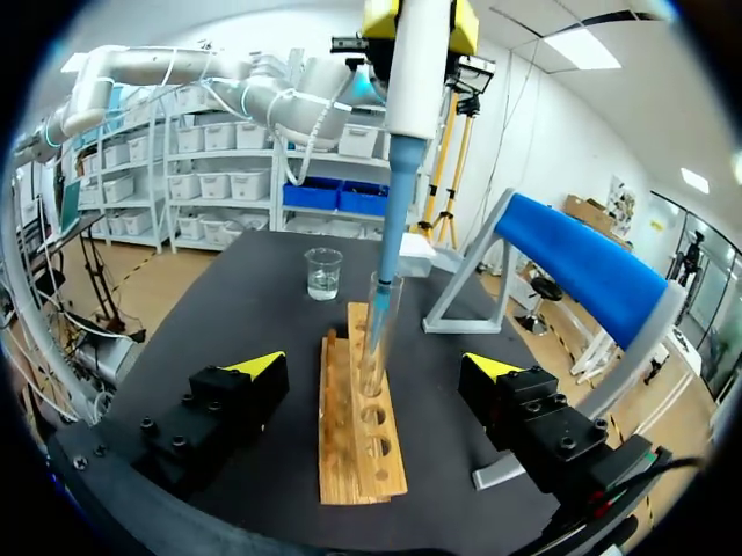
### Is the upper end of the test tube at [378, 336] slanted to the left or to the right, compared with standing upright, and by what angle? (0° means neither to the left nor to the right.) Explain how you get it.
Ends: upper [387, 274]; lower [367, 397]
Axis, lower to upper (right, down, forward): (0.10, -0.85, -0.52)
Up: (0.14, -0.85, -0.51)
Result: Left by 2°.

